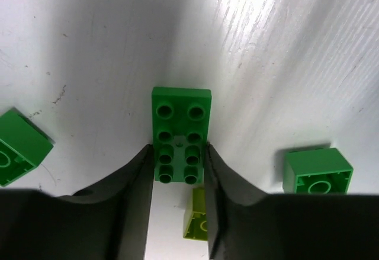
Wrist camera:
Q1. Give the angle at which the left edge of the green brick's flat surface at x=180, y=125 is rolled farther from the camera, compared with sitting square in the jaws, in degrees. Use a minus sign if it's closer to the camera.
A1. 1

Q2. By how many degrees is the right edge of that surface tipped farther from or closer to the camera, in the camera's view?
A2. closer to the camera by 4°

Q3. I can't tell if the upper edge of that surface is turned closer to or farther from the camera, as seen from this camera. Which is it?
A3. closer to the camera

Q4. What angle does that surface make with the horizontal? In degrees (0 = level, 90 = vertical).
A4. 1°

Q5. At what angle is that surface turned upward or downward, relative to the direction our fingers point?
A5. upward by 19°

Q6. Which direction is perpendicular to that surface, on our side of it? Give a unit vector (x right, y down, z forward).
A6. x=-0.03, y=0.56, z=-0.83

